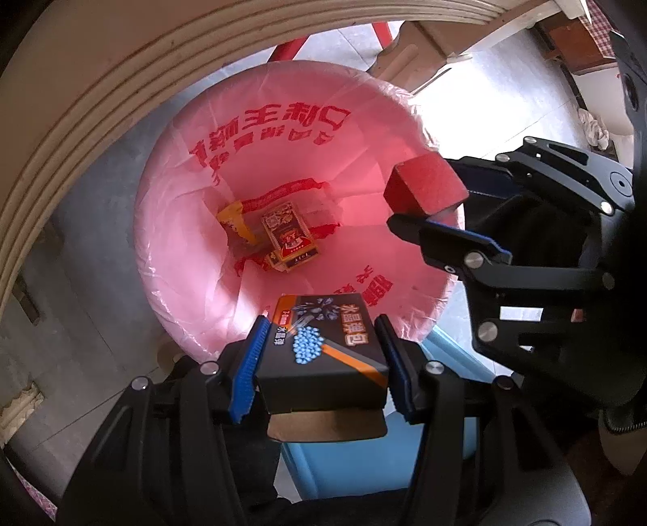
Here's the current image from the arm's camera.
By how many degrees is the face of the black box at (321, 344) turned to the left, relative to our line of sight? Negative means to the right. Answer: 6
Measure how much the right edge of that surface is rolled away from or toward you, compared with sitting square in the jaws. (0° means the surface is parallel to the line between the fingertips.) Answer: toward by 4°
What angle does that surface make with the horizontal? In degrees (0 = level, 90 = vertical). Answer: 80°
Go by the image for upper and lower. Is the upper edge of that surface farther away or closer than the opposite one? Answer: farther away
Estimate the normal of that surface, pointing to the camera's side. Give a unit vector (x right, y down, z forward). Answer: (-0.06, -0.95, -0.31)
